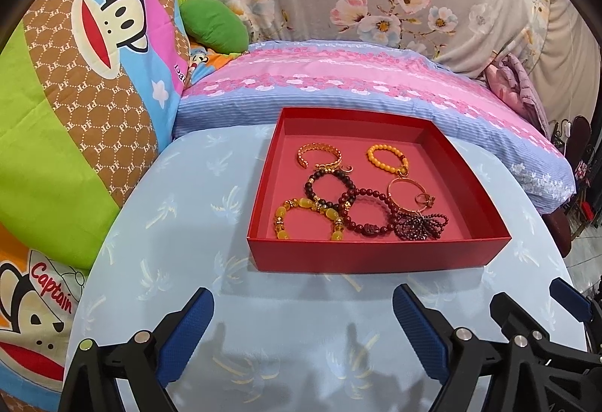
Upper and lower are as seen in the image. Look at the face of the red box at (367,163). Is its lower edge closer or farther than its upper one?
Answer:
Closer.
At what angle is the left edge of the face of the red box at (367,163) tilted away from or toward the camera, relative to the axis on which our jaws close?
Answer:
Away by 1°.
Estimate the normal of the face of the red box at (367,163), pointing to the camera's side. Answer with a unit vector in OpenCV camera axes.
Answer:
x=-0.01, y=-0.69, z=-0.72
